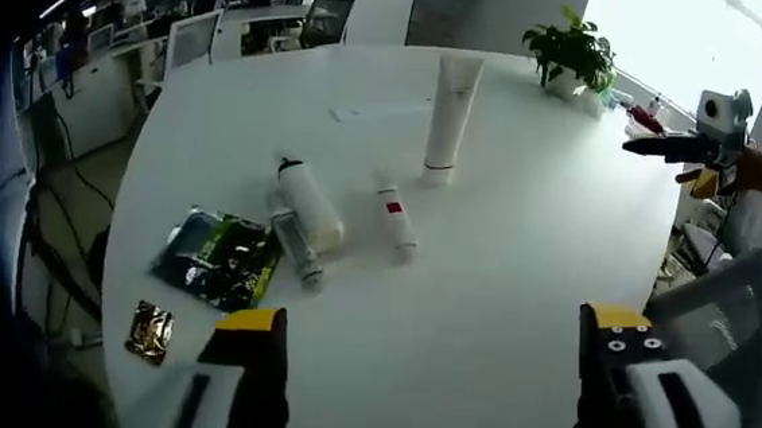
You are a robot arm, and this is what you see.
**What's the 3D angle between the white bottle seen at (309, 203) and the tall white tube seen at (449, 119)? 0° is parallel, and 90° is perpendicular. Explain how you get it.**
Ends: upper (284, 157); lower (336, 247)
Axis, lower to upper (right, down, forward): (-0.54, -0.65, 0.53)
Other ends: upper (463, 54); lower (434, 184)
Other axis, lower to upper: (0.06, -0.73, -0.68)
Result: 85°

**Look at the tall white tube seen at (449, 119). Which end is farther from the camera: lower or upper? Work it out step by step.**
Ends: upper (463, 54); lower (434, 184)
Axis, lower to upper (right, down, forward): (0.06, -0.73, -0.68)
Result: lower

